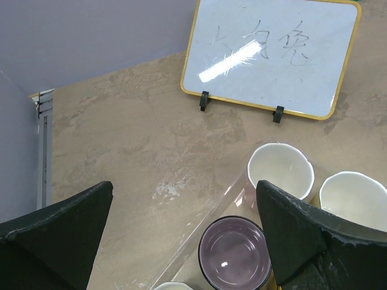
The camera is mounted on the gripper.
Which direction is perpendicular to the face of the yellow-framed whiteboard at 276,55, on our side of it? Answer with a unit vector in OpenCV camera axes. (-0.26, 0.05, -0.96)
